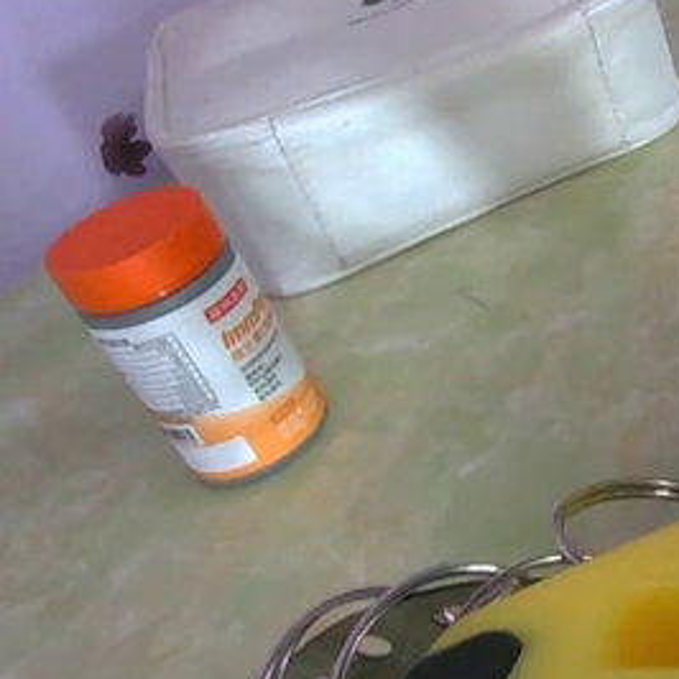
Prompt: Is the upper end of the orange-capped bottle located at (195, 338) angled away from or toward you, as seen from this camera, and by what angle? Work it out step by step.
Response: Ends: upper (104, 208); lower (282, 462)
Axis, lower to upper (right, down, forward): [-0.44, -0.76, -0.48]
Result: Toward by 26°

